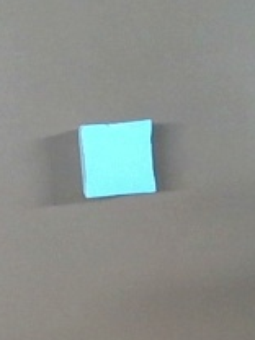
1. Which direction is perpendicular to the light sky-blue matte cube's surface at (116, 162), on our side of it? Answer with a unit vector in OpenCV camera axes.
x=0.15, y=0.04, z=-0.99
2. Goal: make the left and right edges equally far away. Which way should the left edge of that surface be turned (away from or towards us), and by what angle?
Turn it away from us by 8 degrees.
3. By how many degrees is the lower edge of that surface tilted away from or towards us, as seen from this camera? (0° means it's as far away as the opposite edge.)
Away from us by 2 degrees.
